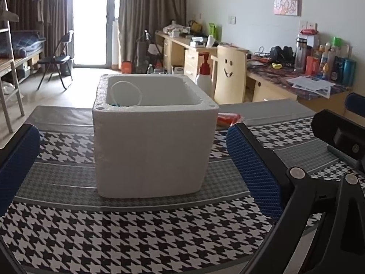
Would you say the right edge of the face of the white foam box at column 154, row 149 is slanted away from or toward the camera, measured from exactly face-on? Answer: Away
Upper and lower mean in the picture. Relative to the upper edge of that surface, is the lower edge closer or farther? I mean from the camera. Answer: Farther
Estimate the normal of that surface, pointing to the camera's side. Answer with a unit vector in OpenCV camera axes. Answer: (0.27, 0.52, -0.81)
